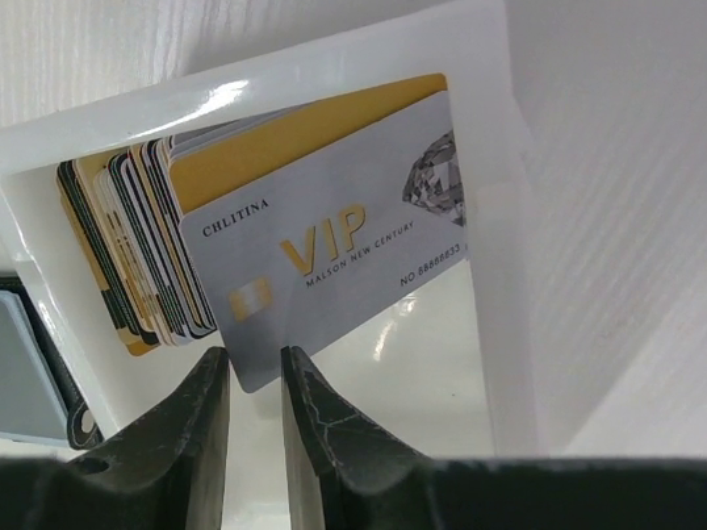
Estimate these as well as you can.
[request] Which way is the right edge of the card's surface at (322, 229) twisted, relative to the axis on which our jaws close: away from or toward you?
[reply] away
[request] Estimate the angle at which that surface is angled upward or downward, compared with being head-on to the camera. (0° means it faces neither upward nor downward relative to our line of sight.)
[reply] down by 11 degrees
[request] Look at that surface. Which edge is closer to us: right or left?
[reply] left
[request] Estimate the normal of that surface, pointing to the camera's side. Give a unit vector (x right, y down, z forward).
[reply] x=0.43, y=0.23, z=-0.87
